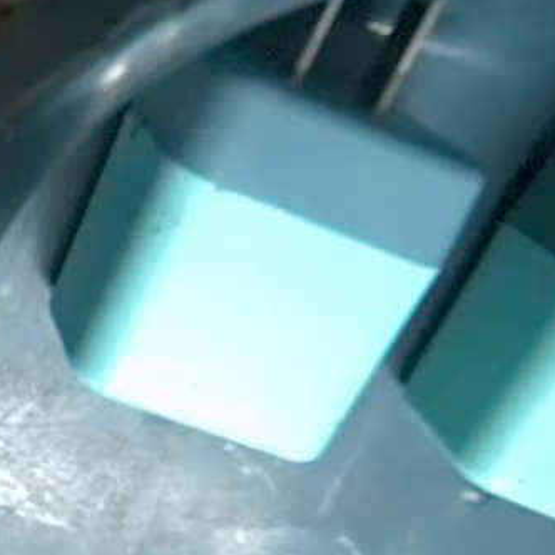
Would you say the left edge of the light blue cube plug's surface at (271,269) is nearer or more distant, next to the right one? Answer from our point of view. nearer
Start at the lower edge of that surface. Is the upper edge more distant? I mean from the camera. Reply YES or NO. NO
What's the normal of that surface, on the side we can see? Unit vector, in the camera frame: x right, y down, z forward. x=0.34, y=0.38, z=-0.86
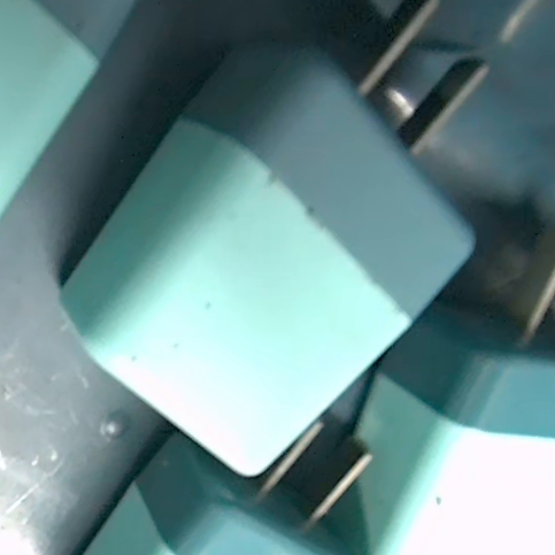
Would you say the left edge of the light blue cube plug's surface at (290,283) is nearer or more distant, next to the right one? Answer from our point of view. nearer
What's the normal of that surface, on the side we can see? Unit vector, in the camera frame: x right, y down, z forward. x=0.42, y=0.32, z=-0.85
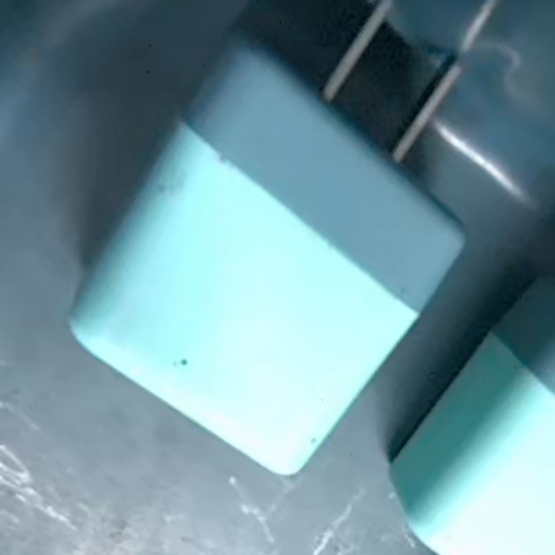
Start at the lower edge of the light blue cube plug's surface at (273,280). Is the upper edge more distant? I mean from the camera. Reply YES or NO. NO
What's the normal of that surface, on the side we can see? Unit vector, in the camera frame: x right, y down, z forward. x=0.06, y=0.24, z=-0.97
